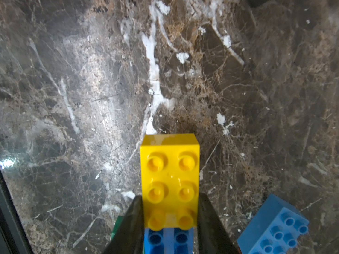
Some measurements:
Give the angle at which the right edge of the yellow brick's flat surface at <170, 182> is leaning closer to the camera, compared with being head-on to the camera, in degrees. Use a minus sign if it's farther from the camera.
-3

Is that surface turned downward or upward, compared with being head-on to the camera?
Down.

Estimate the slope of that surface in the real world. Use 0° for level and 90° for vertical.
3 deg.

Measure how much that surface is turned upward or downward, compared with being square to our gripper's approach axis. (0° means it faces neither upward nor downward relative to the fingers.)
Up by 18 deg.

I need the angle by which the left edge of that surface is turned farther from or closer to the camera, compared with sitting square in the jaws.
Closer by 3 deg.

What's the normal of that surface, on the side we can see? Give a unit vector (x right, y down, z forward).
(0.04, 0.22, -0.98)

